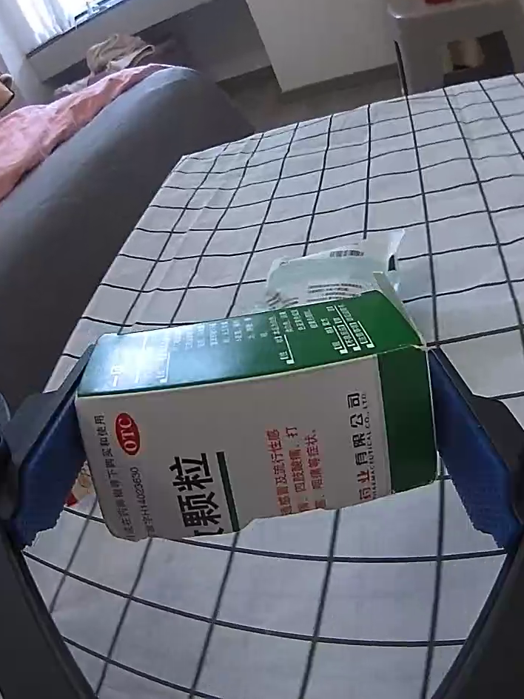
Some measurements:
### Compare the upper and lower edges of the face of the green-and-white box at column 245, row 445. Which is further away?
lower

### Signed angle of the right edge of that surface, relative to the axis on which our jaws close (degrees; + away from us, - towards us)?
3

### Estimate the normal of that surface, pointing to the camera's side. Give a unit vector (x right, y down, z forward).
x=0.04, y=0.14, z=-0.99

